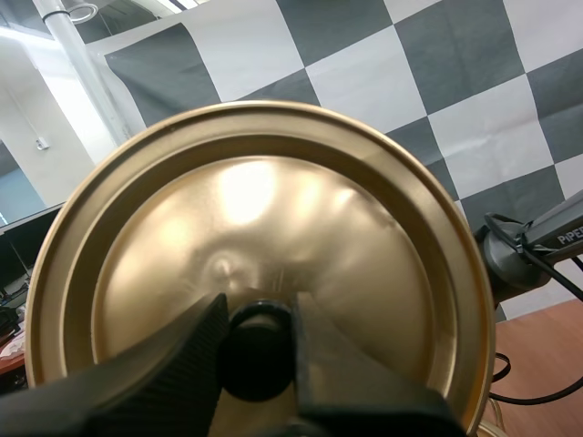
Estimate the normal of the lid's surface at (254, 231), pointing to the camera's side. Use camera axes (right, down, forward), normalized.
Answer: x=-0.02, y=-0.15, z=-0.99
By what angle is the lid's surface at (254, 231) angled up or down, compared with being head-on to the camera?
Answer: 7° up.
